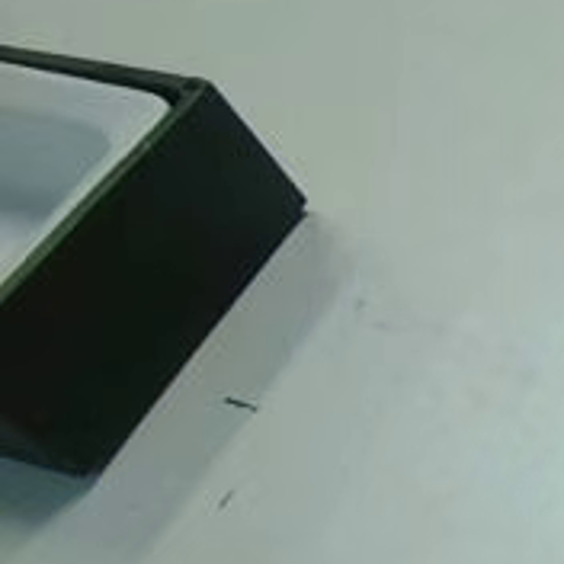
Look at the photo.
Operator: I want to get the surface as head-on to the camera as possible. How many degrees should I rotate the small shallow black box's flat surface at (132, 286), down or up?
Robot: turn it 6° up
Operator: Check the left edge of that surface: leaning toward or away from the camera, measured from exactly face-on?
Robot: toward
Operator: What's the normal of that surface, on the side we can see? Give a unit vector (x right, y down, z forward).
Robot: [0.66, 0.09, -0.74]
